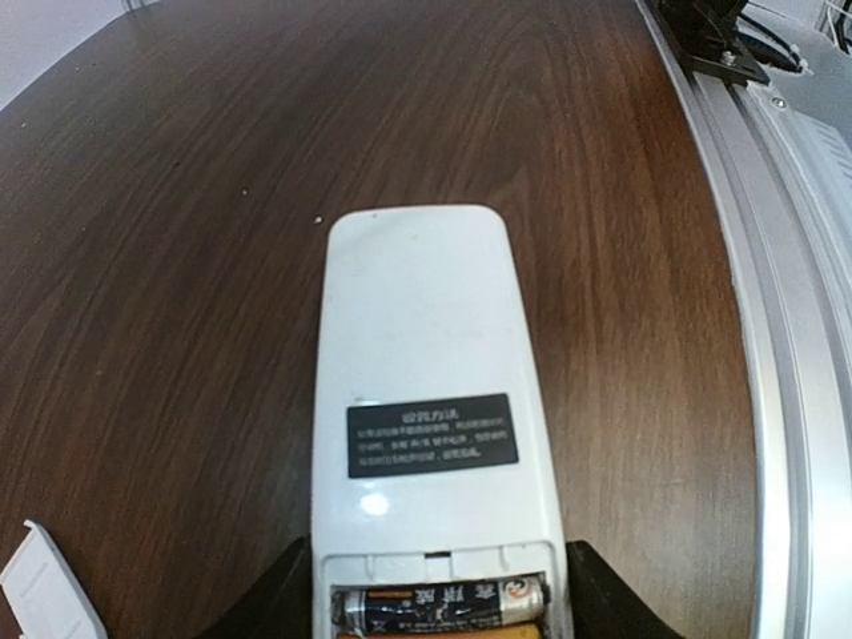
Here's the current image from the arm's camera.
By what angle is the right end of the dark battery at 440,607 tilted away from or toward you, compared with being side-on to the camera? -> Toward by 3°
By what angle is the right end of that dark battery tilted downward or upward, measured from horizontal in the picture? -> Up by 3°
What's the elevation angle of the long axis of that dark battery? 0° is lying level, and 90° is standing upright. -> 1°
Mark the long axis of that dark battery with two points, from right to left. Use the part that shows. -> 548,597 and 333,607
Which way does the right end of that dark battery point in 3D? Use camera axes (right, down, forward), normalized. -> (1.00, -0.07, -0.05)
